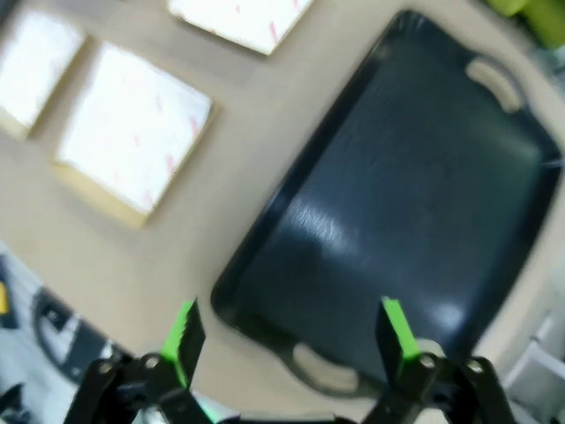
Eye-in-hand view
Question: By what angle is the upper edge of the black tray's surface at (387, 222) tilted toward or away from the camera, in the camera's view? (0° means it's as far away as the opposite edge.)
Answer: 5 degrees toward the camera

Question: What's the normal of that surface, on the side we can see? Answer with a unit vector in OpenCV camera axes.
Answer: x=0.05, y=0.05, z=-1.00

